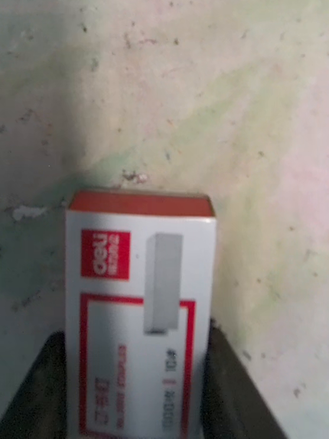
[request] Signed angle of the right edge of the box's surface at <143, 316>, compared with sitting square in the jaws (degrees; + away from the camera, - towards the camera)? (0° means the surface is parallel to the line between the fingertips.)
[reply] -3
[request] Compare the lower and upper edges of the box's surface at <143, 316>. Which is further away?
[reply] the lower edge
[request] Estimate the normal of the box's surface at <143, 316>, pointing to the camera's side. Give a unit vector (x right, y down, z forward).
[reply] [0.04, 0.37, -0.93]
